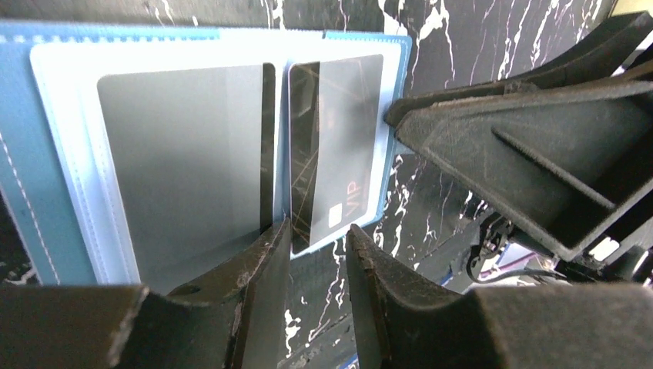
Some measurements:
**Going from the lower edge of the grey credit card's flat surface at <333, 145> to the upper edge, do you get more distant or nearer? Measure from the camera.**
nearer

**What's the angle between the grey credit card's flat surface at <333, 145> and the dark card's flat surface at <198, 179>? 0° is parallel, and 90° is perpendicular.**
3°

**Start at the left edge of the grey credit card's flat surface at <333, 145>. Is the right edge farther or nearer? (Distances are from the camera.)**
farther

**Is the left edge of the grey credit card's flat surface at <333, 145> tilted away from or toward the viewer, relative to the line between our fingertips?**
toward the viewer

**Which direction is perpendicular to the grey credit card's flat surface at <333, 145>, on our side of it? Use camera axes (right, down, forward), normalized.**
[0.70, 0.38, -0.61]

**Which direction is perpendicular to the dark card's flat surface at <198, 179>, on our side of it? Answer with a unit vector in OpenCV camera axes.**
[0.67, 0.41, -0.62]

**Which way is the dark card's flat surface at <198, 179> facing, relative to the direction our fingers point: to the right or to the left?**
to the right

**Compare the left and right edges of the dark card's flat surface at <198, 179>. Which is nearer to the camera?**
the left edge

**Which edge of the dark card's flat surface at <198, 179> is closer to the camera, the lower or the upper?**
the upper edge

